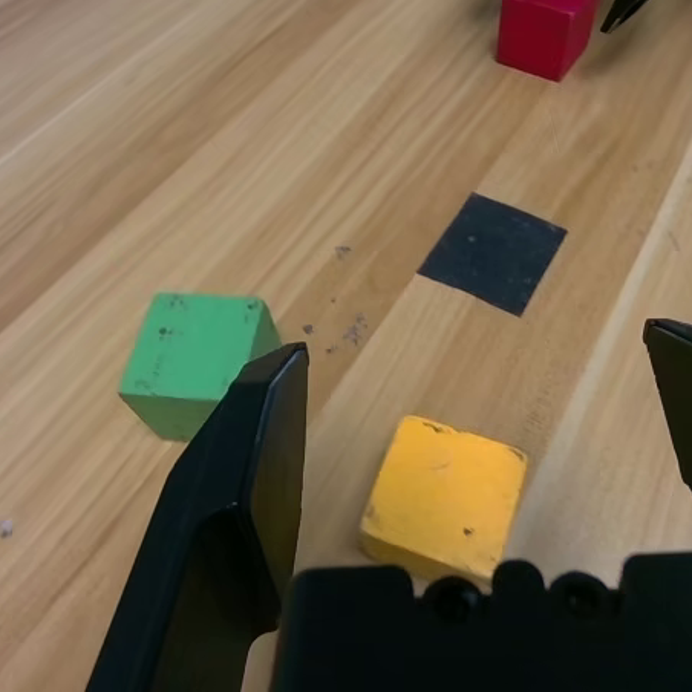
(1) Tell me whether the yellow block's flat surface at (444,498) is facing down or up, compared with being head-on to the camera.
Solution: Up
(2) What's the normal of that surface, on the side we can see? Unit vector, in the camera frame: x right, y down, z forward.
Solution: (-0.06, -0.56, -0.83)
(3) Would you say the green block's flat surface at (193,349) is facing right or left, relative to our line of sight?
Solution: Left
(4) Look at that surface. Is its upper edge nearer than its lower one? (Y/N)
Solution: N
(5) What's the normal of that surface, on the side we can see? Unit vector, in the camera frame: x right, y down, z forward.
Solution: (-0.10, -0.51, -0.85)
